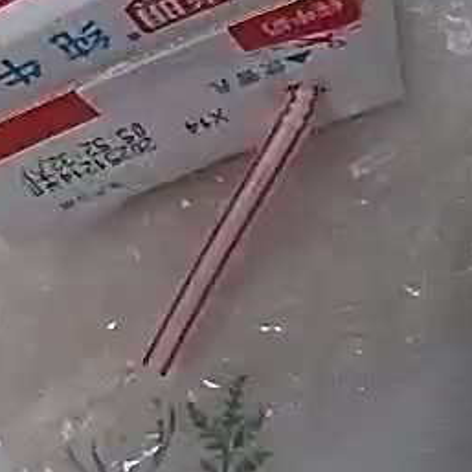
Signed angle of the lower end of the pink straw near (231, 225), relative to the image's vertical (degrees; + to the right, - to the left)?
-30

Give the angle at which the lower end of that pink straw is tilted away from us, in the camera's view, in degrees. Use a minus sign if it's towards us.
13

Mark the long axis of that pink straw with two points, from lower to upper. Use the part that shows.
(152, 369) and (318, 86)

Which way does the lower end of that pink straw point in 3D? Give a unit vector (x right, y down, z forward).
x=-0.50, y=0.84, z=0.22

